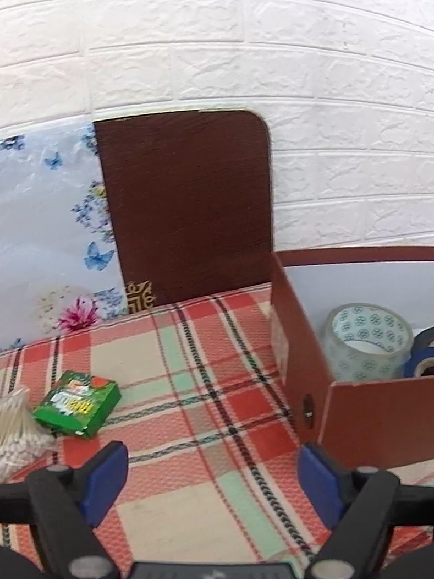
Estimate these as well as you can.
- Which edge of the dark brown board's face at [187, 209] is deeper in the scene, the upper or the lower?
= lower
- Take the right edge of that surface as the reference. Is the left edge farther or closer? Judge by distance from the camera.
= closer
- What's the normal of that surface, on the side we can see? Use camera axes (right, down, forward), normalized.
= x=0.34, y=0.36, z=-0.87
